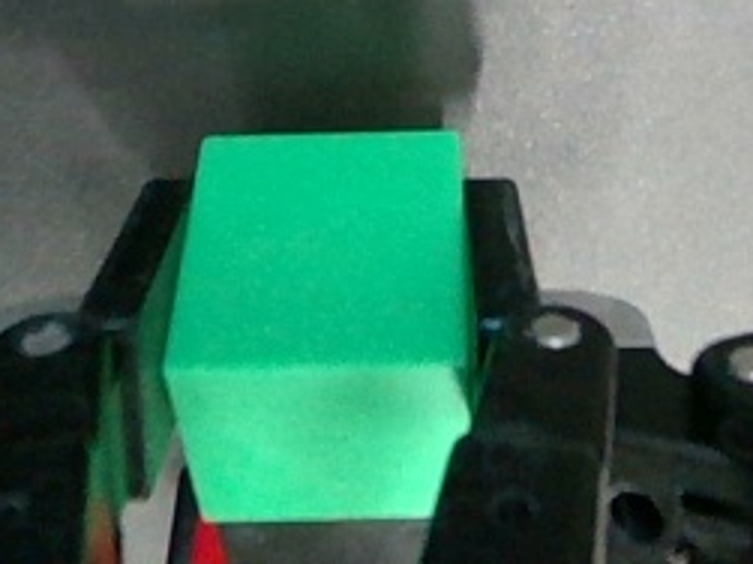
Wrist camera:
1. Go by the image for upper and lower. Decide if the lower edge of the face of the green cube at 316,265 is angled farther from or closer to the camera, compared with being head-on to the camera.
Closer
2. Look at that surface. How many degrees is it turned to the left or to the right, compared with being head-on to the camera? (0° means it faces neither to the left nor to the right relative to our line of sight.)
5° left
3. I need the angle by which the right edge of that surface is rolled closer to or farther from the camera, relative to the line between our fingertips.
0°
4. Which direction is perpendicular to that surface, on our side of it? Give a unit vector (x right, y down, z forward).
x=-0.03, y=-0.56, z=-0.83
